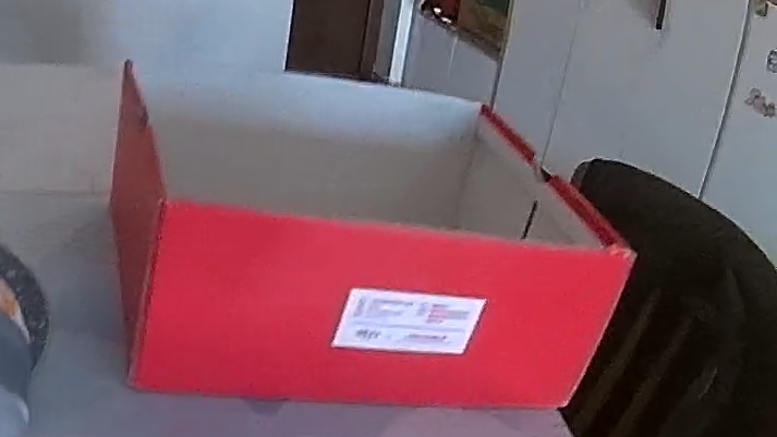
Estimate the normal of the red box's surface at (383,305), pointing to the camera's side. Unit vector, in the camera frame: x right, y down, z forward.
x=0.31, y=0.52, z=-0.80
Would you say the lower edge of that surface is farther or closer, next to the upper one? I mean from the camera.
Farther.
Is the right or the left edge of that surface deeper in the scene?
Right.
